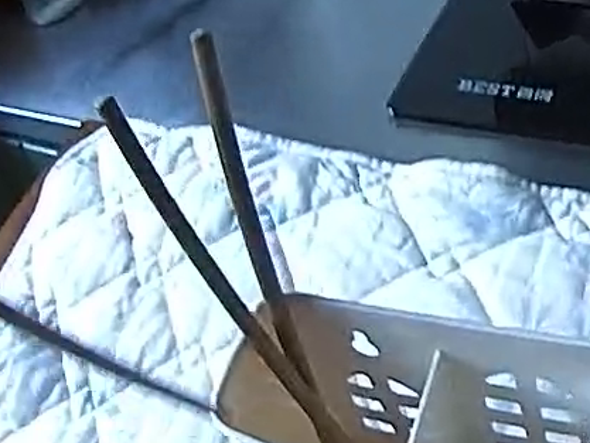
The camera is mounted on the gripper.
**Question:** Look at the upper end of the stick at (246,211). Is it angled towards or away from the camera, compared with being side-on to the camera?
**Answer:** Towards

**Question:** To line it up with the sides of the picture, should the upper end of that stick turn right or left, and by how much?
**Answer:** Turn it right by 17°

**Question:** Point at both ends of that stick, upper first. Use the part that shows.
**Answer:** (198,30) and (308,389)

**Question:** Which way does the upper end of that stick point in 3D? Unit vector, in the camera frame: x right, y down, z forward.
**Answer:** [-0.27, -0.89, -0.37]

